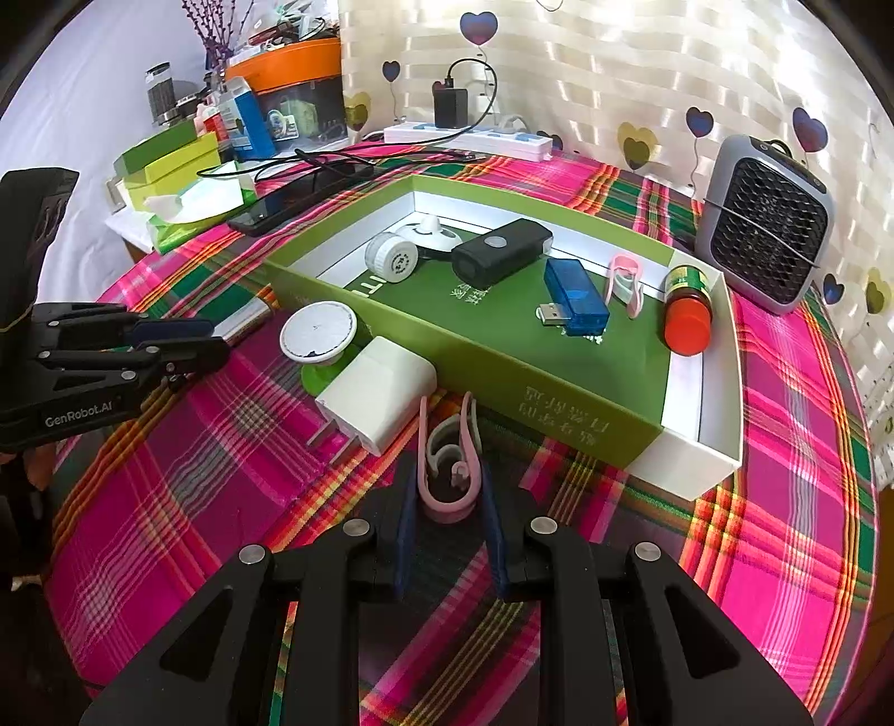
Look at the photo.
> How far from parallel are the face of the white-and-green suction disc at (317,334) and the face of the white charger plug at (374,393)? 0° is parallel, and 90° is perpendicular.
2°
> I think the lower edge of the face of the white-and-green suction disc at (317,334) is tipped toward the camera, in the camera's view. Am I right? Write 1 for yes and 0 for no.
1
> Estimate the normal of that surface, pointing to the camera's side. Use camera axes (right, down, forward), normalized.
(-0.05, -0.60, -0.80)
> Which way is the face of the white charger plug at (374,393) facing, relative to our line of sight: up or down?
up
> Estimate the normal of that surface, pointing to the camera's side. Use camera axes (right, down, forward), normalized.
(-0.02, -0.59, -0.81)
